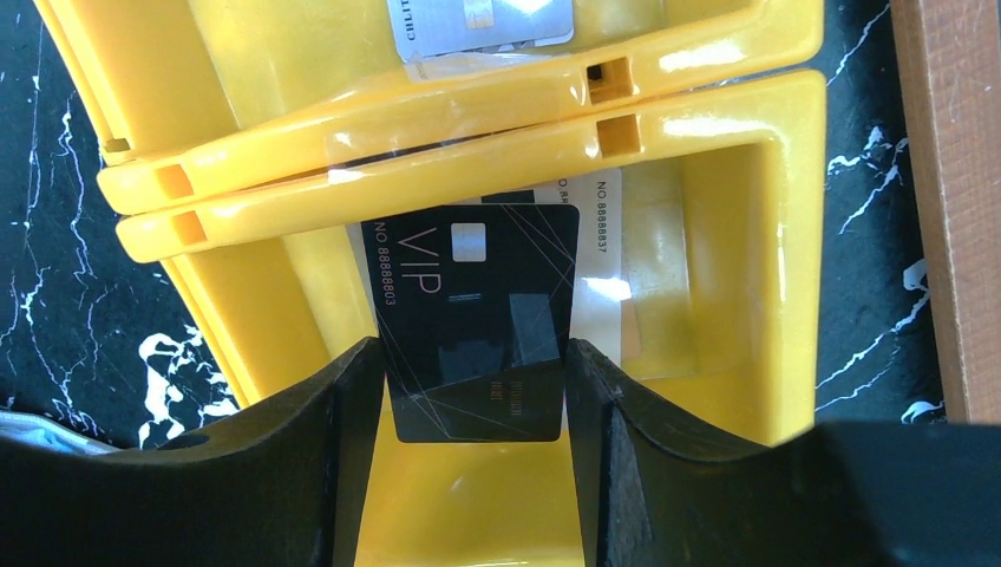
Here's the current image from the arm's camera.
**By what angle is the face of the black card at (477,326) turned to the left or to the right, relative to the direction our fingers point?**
to the left by 1°

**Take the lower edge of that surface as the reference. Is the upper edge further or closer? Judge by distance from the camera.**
closer

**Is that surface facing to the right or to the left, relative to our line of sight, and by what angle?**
to the left by 3°

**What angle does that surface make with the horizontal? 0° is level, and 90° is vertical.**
7°

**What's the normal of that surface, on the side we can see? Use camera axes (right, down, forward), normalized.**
x=-0.01, y=0.46, z=-0.89

